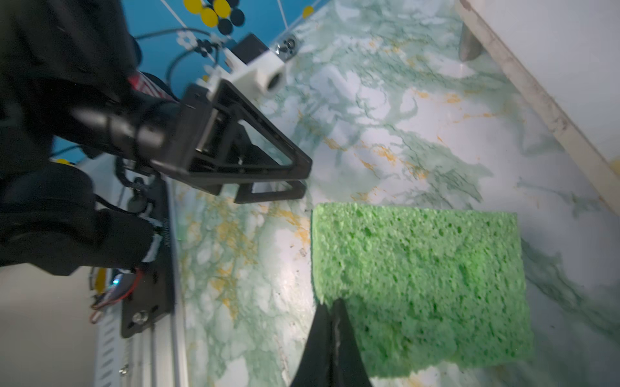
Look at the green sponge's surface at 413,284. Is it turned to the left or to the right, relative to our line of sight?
to the right
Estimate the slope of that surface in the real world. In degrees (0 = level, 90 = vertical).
33°
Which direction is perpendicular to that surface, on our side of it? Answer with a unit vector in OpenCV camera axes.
(0.15, -0.25, -0.96)
